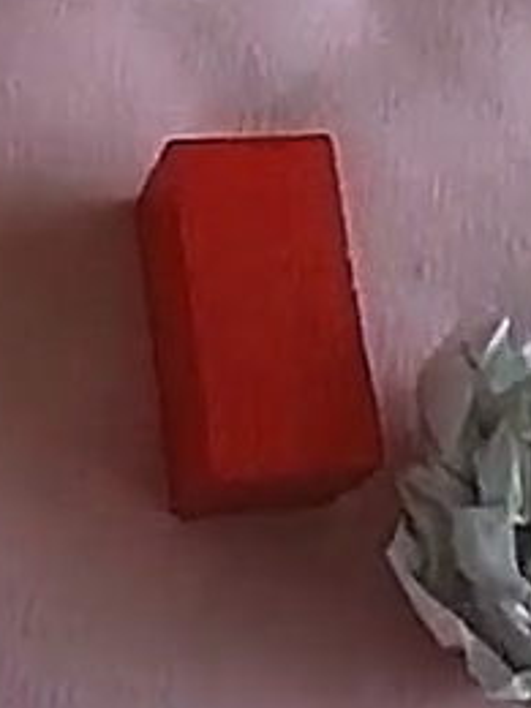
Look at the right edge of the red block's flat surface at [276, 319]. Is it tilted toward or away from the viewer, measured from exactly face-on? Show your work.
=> Normal (right, down, forward): [0.24, -0.22, -0.95]
Result: away from the viewer
